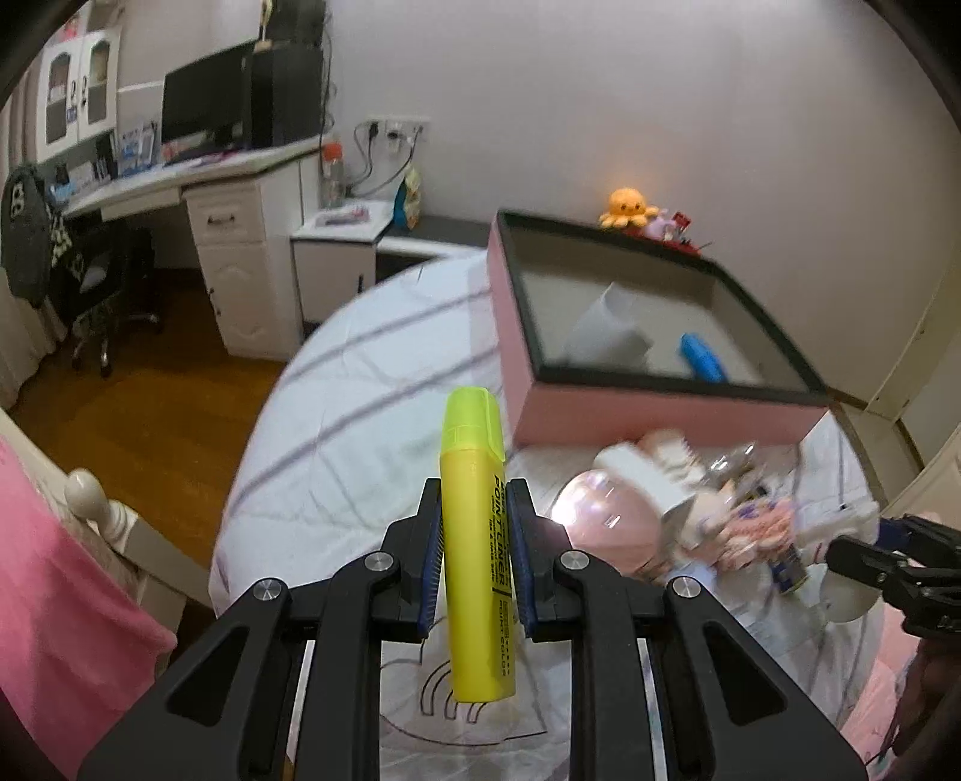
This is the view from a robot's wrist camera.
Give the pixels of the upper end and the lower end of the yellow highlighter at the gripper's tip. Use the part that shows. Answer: (x=468, y=386) and (x=487, y=701)
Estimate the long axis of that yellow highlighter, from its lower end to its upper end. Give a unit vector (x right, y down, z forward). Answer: x=-0.06, y=-0.84, z=0.54
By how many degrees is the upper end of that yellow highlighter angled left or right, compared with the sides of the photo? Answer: 3 deg left.
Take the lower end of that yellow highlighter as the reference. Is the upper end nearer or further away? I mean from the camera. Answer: Further away.
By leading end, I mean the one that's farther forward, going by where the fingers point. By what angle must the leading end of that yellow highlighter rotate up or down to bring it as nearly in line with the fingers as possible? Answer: Turn it 42 deg down.
